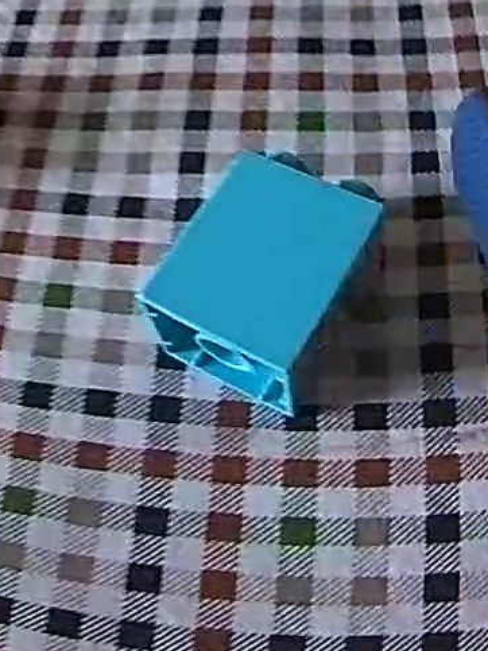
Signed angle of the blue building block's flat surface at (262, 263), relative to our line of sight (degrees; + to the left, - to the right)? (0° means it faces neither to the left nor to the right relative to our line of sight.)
4
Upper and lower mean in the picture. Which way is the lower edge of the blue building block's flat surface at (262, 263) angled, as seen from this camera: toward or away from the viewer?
Toward.
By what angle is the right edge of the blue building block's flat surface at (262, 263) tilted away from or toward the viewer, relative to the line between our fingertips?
Toward by 7°.
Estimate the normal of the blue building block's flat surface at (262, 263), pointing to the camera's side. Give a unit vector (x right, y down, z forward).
[-0.09, -0.38, -0.92]
